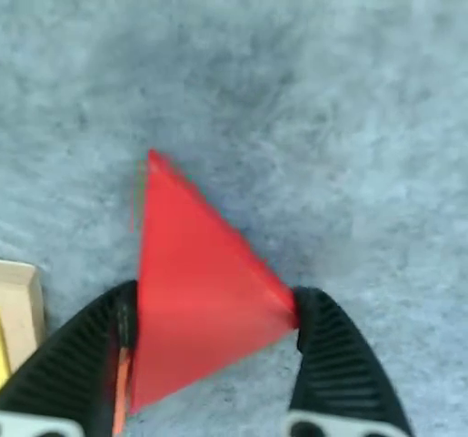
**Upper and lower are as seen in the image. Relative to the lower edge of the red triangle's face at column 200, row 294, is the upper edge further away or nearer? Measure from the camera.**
nearer

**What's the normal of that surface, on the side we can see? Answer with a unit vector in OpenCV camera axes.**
[0.04, 0.50, -0.87]

